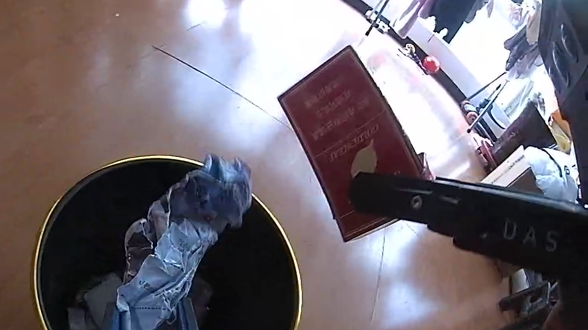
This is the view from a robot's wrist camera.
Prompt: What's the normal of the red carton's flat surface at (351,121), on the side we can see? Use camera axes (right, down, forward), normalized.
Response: x=-0.50, y=-0.05, z=-0.87

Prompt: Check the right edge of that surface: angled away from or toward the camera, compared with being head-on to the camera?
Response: Toward the camera

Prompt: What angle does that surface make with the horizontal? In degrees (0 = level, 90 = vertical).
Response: 74°

